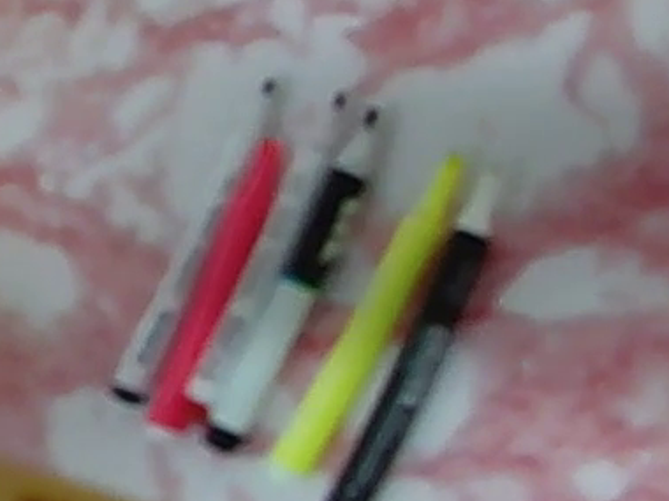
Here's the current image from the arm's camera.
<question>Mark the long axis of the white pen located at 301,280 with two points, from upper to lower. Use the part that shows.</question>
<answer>378,107 and 213,447</answer>
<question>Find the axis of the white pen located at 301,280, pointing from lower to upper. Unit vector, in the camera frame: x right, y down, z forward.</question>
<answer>(0.42, -0.90, 0.14)</answer>
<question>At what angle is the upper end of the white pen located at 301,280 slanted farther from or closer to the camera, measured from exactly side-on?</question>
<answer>Farther by 6 deg.</answer>
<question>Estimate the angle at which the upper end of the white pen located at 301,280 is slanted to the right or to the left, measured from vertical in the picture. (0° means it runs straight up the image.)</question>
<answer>Right by 26 deg.</answer>
